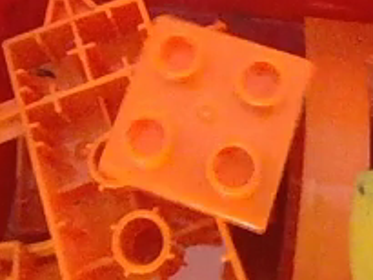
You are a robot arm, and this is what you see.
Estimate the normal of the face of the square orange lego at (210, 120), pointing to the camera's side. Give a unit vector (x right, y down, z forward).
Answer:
[-0.05, -0.10, -0.99]
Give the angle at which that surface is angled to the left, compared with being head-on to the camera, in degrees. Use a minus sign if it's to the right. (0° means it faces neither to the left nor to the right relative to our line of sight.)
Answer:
1
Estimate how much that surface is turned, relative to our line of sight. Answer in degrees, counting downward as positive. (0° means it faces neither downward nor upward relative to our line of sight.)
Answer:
-7
